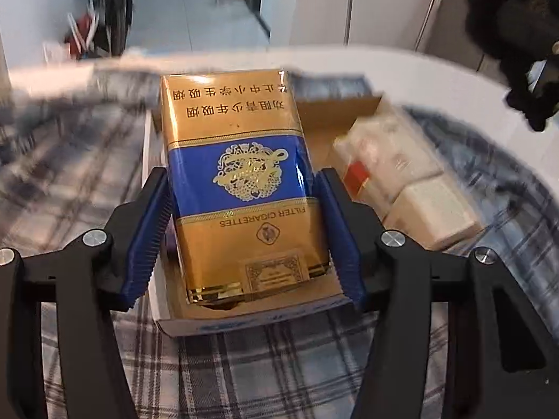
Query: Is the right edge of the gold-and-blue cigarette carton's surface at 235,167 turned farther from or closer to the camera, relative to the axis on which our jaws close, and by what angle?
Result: 5° farther
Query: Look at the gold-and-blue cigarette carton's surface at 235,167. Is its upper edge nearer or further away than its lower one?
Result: further away
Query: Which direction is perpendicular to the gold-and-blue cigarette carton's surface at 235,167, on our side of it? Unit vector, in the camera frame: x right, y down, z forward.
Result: x=0.19, y=-0.20, z=-0.96
